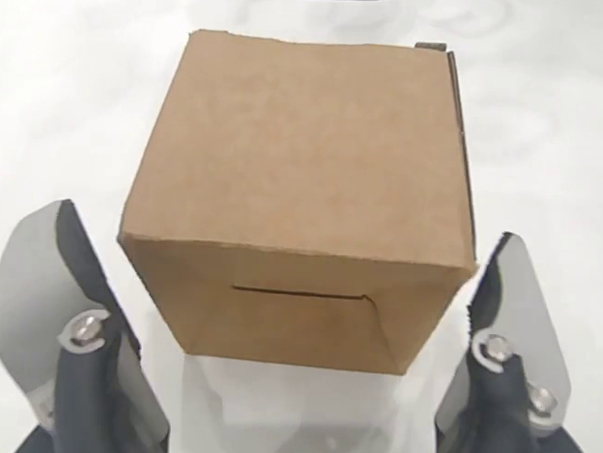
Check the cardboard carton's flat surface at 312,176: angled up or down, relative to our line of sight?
Up
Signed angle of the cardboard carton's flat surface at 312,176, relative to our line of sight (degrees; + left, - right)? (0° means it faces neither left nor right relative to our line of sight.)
-2
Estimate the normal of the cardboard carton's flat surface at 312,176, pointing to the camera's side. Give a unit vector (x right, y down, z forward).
(0.00, -0.56, -0.83)
